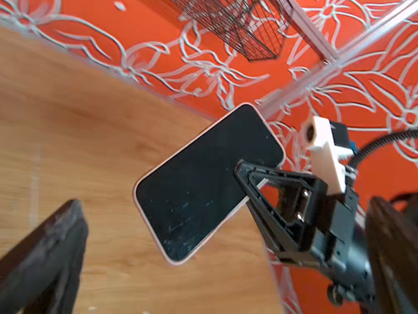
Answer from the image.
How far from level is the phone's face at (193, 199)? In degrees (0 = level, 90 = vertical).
34 degrees

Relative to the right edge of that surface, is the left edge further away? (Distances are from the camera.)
No

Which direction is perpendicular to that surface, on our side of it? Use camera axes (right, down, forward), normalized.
[0.33, -0.24, -0.91]

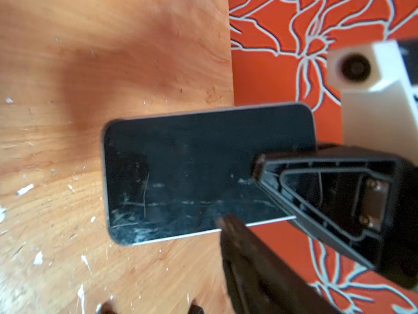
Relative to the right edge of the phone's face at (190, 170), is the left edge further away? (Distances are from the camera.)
No

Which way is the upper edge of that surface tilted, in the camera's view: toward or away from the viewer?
Toward

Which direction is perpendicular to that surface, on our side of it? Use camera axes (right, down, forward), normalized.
[0.51, 0.18, -0.84]

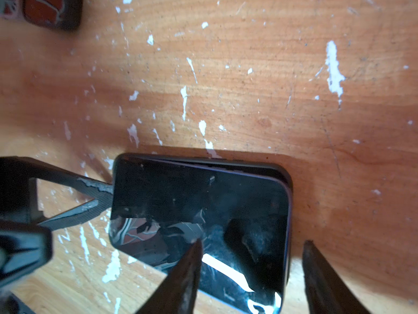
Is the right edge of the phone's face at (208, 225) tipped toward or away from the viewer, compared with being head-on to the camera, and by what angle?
Toward by 37 degrees

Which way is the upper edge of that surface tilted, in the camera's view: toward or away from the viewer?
Toward

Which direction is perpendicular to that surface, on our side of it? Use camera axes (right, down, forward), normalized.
[-0.57, 0.07, -0.82]

